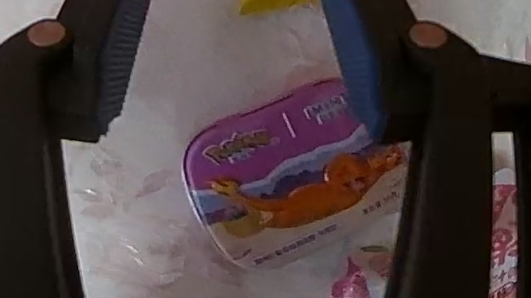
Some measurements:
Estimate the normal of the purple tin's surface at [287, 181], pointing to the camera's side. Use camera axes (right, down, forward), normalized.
x=0.23, y=0.13, z=-0.96

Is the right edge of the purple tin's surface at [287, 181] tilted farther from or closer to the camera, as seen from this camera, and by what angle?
farther from the camera by 16 deg

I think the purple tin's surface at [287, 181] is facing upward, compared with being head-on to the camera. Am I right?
no

